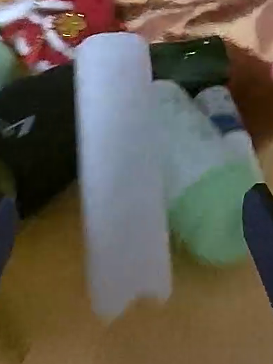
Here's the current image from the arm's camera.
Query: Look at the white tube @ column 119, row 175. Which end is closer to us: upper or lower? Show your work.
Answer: Ends: lower column 130, row 317; upper column 109, row 32
Axis, upper to lower (right, down, forward): x=0.08, y=0.97, z=-0.24
Result: lower
